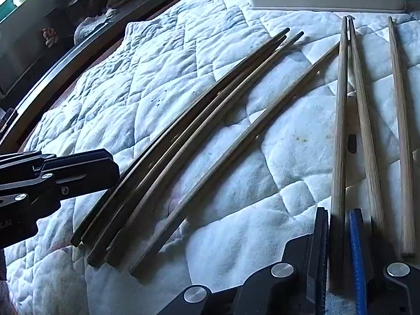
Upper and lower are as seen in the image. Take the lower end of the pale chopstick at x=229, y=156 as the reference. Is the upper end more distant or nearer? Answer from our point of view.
more distant
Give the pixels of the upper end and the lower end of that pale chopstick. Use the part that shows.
x=339, y=46 and x=133, y=275
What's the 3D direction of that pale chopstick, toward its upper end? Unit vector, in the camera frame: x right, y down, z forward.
[0.67, -0.69, 0.27]
